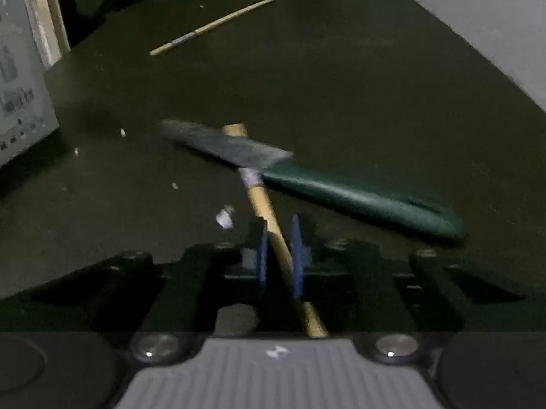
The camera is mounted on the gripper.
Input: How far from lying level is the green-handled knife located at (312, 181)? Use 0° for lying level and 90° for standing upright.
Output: 1 degree
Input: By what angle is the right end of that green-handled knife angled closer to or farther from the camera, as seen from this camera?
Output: closer by 35 degrees
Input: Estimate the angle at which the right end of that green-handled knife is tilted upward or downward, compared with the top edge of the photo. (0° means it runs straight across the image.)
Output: down by 20 degrees
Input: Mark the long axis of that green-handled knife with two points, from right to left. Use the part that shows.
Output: (464, 235) and (161, 123)
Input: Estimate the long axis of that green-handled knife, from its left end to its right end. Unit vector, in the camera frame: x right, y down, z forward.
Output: (0.77, 0.34, -0.54)
